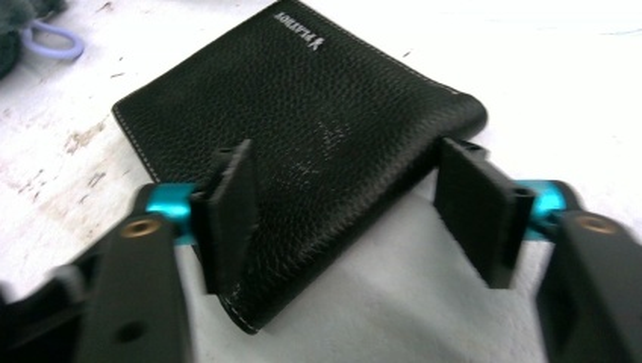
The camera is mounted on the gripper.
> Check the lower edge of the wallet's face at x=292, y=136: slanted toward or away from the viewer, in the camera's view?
toward
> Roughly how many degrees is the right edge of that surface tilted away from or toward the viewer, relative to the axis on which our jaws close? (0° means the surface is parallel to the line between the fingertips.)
toward by 14 degrees
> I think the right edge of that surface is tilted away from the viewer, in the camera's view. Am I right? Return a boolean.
false
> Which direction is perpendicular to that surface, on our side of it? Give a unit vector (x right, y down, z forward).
(-0.23, -0.46, -0.86)
